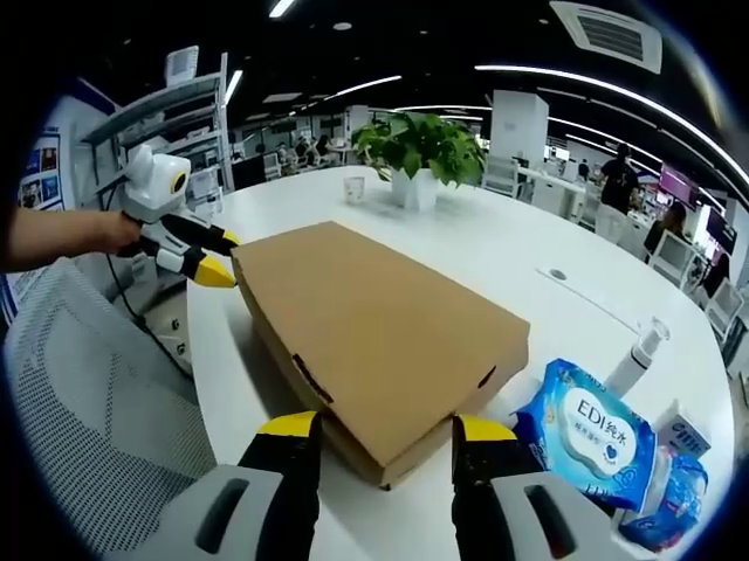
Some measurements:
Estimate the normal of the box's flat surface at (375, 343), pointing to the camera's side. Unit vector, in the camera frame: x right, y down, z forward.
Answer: x=0.02, y=-0.85, z=-0.52
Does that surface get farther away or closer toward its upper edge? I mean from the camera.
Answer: farther away
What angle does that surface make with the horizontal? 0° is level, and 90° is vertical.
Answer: 3°
